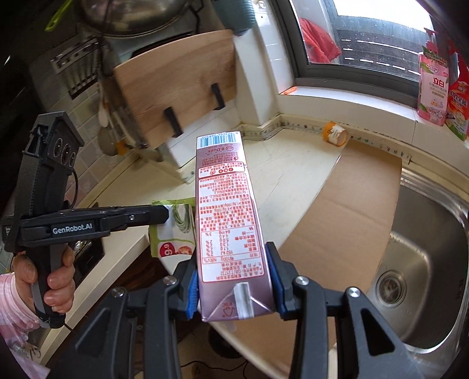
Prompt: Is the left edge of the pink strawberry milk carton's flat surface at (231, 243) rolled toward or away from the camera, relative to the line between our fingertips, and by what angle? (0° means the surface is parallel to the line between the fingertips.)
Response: 4 deg away from the camera

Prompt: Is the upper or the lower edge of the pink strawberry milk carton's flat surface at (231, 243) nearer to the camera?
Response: The lower edge

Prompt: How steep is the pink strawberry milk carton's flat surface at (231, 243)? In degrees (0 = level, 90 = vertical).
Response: 20 deg

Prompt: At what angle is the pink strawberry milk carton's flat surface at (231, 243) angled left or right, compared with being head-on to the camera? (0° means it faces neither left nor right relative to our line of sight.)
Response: 5 deg left

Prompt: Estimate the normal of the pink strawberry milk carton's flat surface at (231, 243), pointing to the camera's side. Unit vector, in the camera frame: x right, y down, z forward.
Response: [-0.06, -0.55, -0.83]

